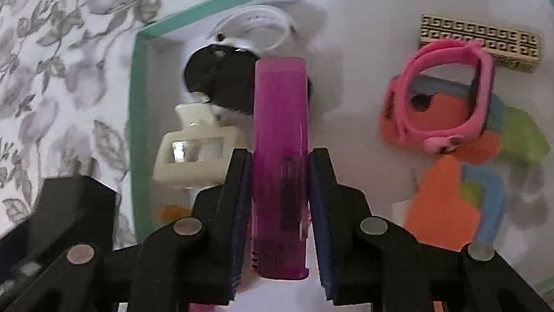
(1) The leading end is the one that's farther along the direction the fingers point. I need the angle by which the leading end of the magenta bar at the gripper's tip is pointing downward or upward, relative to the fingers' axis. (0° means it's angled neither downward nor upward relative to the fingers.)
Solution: 59° up
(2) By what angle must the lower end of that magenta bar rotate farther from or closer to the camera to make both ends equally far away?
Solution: 0°
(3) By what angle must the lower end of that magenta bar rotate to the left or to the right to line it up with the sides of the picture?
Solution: turn it 2° right
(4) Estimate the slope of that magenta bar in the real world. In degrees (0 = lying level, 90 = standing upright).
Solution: 10°
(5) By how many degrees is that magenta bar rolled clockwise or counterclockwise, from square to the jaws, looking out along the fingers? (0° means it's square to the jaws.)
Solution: 2° CW
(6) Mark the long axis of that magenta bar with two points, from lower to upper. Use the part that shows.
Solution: (277, 279) and (284, 57)
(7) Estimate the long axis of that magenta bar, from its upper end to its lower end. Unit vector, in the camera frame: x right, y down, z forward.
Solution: (-0.03, 1.00, -0.04)
